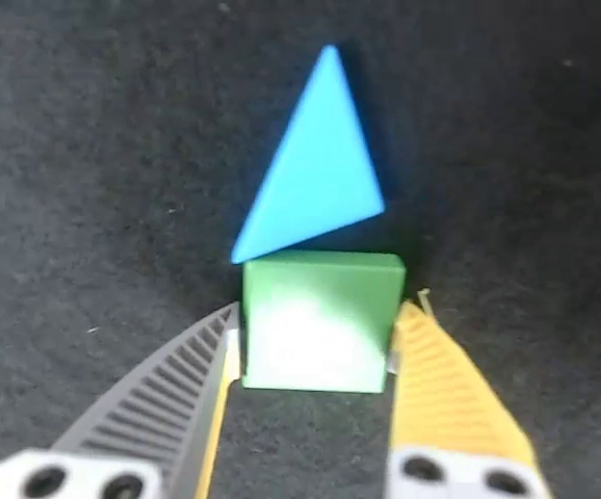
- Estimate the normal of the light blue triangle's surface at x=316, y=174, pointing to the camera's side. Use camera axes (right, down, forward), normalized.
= (0.00, 0.43, -0.90)
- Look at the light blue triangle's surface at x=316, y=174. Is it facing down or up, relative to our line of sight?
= Down.
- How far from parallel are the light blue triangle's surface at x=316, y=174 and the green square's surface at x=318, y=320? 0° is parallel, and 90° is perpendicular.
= 5 degrees.
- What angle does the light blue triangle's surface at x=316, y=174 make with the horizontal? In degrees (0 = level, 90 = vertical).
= 2 degrees.
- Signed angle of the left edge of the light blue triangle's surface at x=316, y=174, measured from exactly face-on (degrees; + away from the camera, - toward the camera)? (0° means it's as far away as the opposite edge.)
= -2
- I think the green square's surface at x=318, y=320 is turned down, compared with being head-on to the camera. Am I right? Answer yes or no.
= Yes.
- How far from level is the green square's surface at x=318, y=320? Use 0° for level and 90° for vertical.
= 5 degrees.
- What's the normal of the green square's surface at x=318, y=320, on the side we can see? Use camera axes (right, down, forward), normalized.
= (0.06, 0.38, -0.92)
